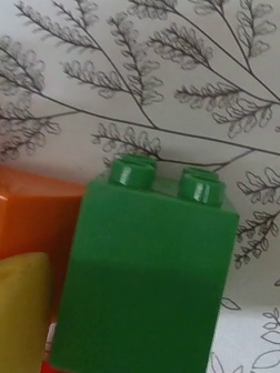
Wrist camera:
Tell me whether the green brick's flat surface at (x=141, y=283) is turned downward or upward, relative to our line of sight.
Down
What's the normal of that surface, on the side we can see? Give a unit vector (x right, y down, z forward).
x=-0.09, y=0.13, z=-0.99
